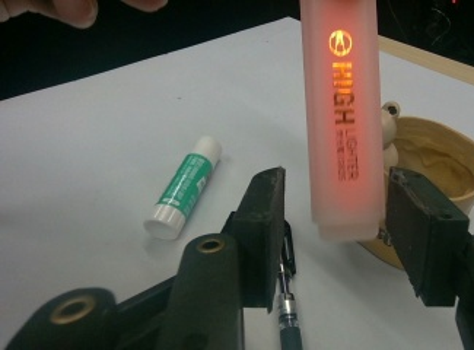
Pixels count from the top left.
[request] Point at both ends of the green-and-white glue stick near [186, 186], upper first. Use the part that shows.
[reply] [213, 138] and [157, 237]
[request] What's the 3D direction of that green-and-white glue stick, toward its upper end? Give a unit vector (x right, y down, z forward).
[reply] [0.30, -0.70, 0.65]
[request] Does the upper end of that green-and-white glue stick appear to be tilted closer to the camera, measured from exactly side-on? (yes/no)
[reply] no
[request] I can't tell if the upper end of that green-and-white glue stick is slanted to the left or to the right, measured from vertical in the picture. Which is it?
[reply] right
